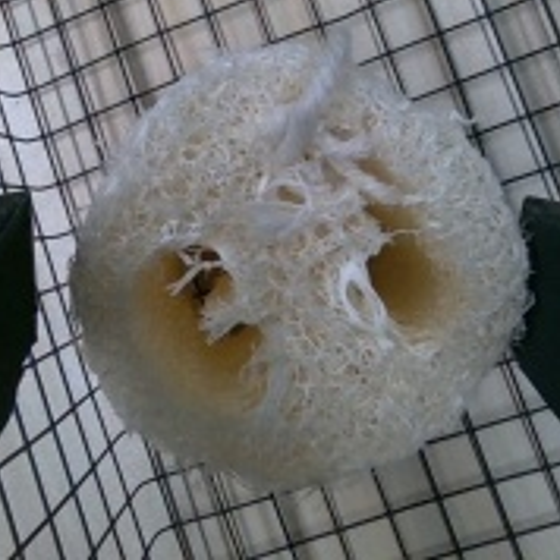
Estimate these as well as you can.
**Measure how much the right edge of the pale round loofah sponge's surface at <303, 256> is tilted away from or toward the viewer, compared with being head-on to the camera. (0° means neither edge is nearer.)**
8° away

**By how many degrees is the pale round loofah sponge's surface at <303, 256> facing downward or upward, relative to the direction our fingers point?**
10° up

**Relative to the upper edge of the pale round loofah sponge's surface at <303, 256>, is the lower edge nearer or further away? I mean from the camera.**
Further away

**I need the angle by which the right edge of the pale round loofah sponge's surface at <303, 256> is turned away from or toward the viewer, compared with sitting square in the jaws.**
1° toward

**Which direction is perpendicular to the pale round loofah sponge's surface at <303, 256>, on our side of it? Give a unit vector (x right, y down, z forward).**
[0.10, 0.28, -0.96]

